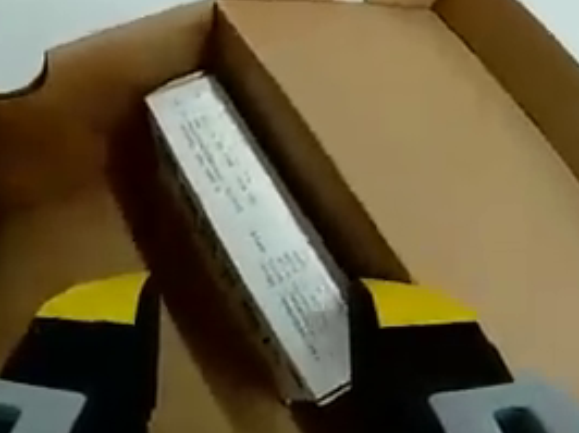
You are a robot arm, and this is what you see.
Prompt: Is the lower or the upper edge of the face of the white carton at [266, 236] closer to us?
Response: Lower.

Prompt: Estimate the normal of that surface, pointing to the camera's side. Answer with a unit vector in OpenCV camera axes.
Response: (0.13, -0.37, -0.92)

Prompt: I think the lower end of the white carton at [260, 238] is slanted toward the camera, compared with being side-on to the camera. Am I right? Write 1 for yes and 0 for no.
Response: 1

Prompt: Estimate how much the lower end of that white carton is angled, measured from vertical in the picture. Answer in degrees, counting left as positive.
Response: -28

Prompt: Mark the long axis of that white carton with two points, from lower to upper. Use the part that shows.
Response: [345, 392] and [178, 80]

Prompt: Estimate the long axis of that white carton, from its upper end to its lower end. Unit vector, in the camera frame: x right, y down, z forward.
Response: (0.48, 0.84, -0.25)

